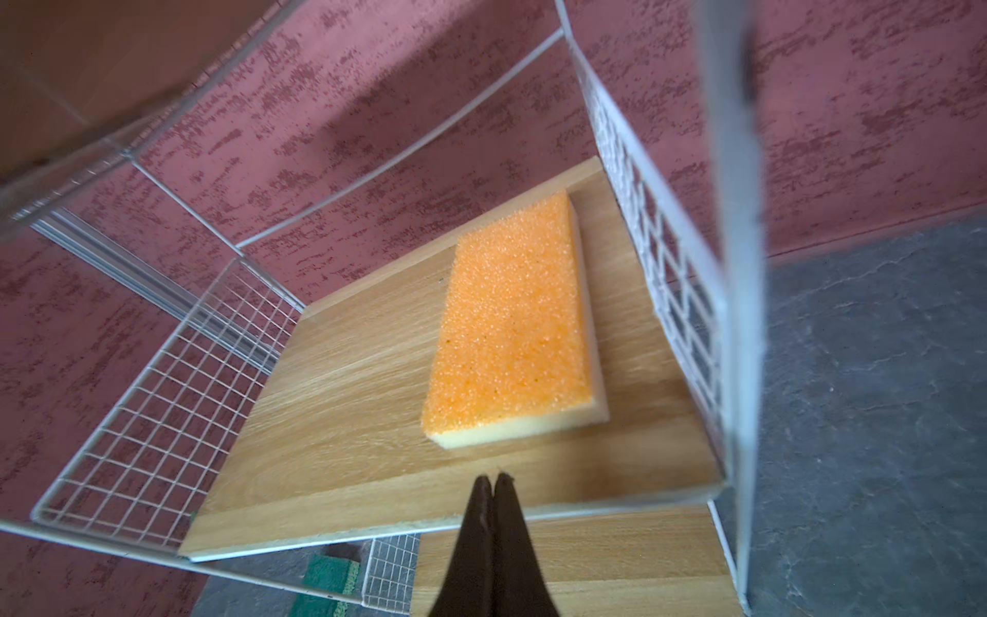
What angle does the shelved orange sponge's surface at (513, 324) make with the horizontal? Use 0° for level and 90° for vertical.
1 degree

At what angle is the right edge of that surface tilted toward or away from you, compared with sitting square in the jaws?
toward by 30 degrees

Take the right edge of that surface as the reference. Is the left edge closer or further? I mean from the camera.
further

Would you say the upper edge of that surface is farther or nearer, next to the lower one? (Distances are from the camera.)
farther

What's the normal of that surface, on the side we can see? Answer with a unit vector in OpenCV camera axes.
(-0.49, -0.60, -0.63)

